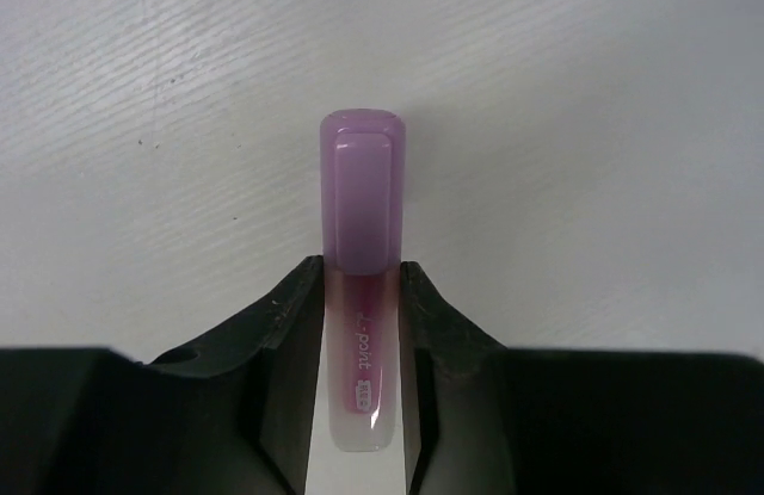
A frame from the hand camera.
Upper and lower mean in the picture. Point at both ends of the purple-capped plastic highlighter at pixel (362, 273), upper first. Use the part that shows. (363, 110) and (360, 450)
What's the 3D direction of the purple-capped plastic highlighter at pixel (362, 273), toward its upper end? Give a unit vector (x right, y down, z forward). x=0.03, y=-0.88, z=-0.48
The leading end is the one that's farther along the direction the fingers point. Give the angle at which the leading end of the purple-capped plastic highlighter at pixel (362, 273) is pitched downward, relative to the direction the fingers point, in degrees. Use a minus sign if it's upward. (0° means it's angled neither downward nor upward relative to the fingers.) -64
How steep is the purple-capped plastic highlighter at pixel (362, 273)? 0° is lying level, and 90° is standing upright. 10 degrees
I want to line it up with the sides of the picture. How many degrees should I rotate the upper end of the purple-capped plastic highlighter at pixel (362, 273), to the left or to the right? turn it left by 1 degree
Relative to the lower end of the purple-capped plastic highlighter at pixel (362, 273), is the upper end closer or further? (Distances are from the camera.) closer
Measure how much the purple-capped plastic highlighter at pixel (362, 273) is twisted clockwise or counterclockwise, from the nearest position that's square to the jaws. CW by 1 degree
